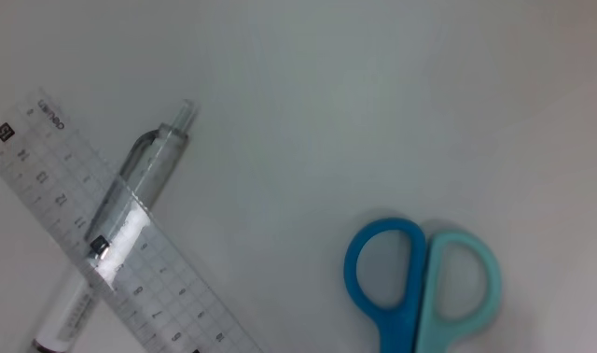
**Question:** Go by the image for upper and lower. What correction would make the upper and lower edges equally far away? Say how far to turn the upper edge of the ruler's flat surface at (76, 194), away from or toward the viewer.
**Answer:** turn it 6° toward the viewer

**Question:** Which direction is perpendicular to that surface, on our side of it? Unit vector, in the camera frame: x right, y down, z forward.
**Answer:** [-0.06, -0.12, -0.99]

